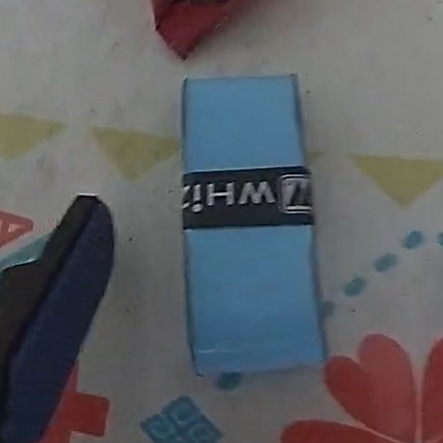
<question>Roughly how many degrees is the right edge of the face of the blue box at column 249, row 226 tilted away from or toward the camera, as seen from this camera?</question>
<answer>toward by 3°</answer>
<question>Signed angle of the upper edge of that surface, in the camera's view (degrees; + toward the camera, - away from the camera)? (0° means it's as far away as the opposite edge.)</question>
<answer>-17</answer>
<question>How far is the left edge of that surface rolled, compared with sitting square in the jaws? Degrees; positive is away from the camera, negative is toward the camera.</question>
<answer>0</answer>
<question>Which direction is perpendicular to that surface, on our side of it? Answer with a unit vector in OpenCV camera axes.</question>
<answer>[-0.10, -0.30, -0.95]</answer>
